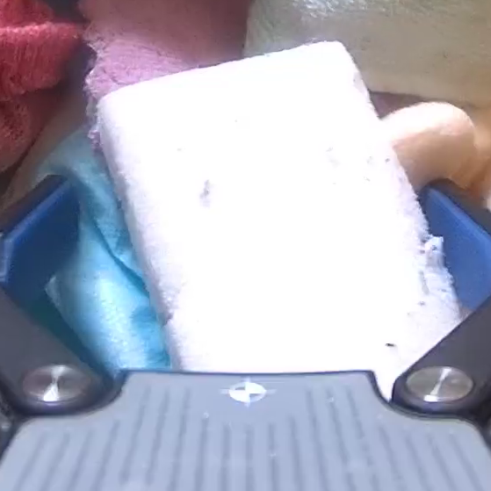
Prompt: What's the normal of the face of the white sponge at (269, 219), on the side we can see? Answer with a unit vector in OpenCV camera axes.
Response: x=0.03, y=-0.15, z=-0.99

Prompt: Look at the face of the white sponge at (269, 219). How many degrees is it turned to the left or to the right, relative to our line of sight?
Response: 4 degrees to the right.

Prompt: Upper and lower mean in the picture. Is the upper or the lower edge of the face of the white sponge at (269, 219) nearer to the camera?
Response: The lower edge.

